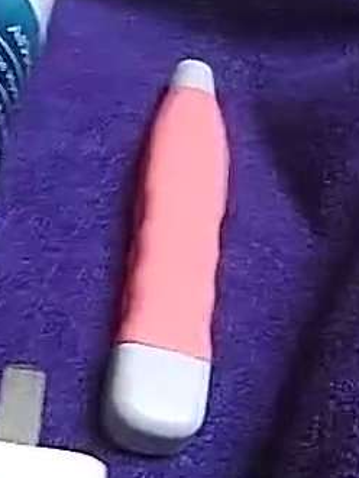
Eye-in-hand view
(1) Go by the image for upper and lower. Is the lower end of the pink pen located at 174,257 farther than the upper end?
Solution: nope
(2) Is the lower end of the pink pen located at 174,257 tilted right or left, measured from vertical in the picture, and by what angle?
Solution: left by 7 degrees
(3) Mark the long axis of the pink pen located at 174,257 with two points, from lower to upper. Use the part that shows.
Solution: 148,454 and 193,59
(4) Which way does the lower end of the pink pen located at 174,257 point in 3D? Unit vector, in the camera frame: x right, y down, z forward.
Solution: x=-0.09, y=0.77, z=-0.63
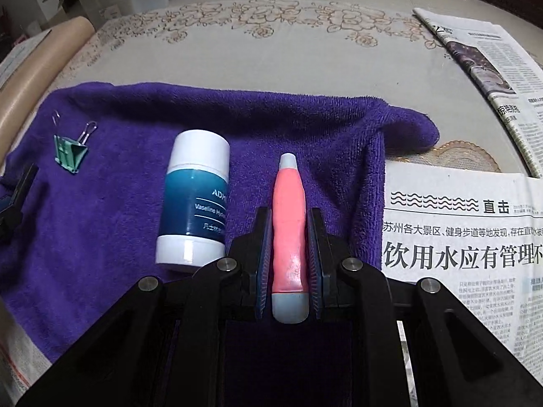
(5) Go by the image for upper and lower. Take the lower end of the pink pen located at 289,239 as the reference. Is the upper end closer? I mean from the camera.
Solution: nope
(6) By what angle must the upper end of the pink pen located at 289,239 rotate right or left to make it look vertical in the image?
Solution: turn it right by 1 degree
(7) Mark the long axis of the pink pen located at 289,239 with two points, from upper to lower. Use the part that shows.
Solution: 288,153 and 291,323
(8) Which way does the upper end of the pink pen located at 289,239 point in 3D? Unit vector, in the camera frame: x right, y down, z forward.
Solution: x=0.02, y=-0.92, z=0.39
